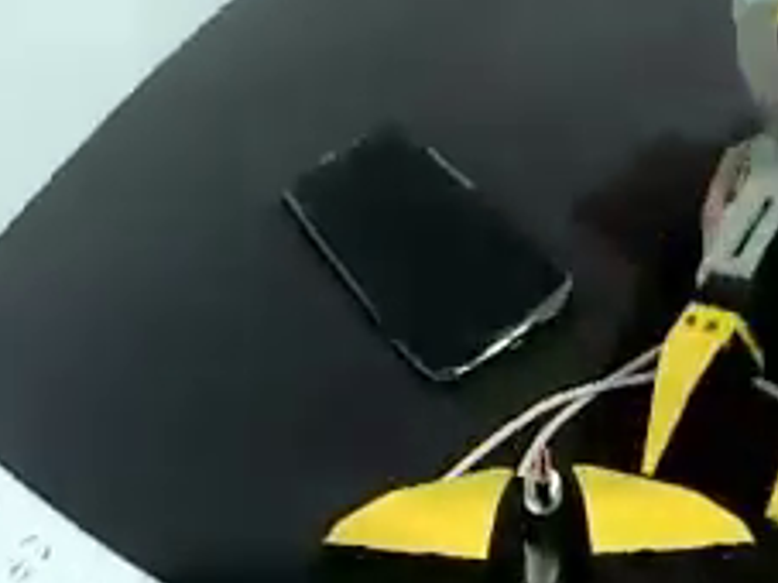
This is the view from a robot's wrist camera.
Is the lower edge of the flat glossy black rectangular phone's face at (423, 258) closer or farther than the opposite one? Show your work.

Normal (right, down, forward): (-0.30, -0.62, -0.73)
Result: closer

